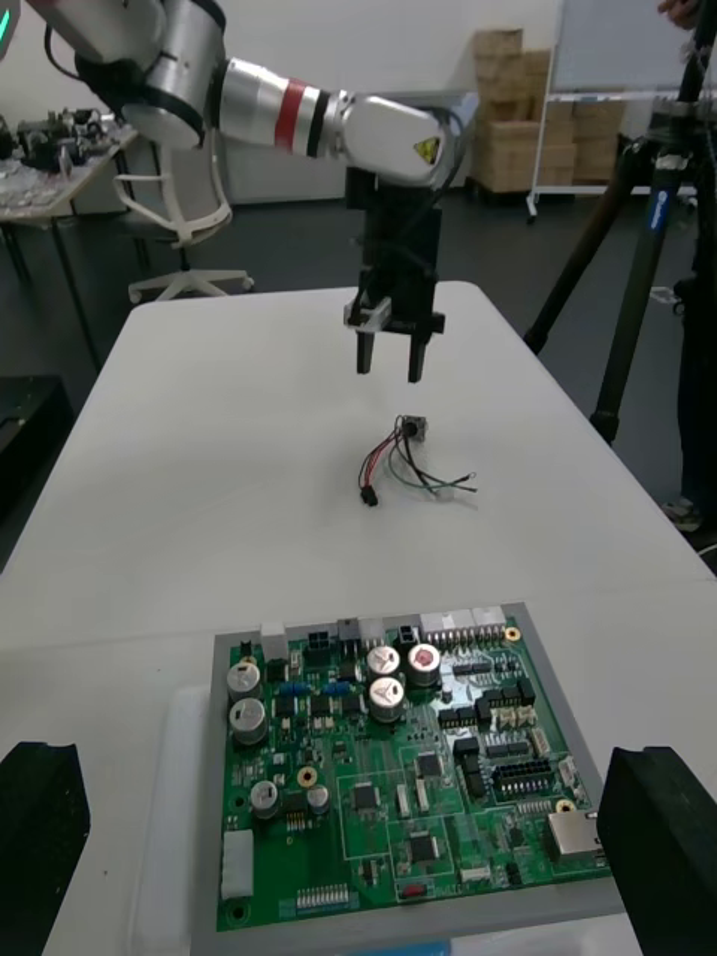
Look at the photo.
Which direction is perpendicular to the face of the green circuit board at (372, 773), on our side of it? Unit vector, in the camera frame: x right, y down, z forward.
[-0.02, -0.78, -0.63]

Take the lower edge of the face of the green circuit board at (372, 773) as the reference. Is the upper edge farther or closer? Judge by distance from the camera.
farther

